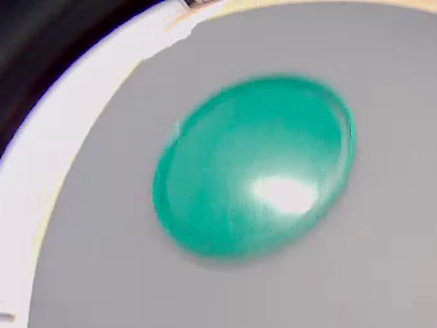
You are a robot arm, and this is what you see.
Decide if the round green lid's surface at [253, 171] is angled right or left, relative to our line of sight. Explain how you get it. Normal (right, down, forward): x=-0.44, y=-0.42, z=-0.79
Result: Left
